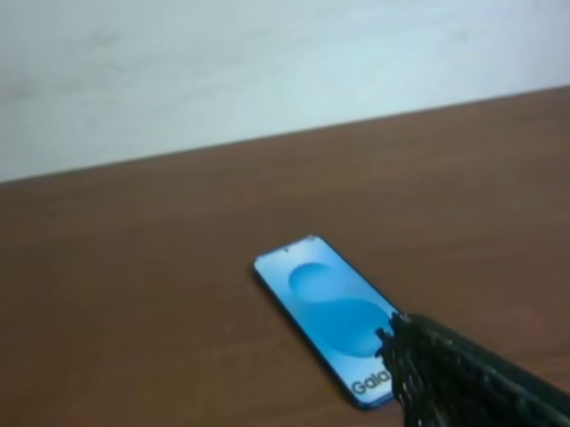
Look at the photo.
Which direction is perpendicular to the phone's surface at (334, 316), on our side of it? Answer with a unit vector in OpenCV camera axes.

x=-0.05, y=-0.78, z=-0.63

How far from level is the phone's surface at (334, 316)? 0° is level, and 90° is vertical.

2°

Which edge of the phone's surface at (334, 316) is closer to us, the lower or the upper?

the lower edge

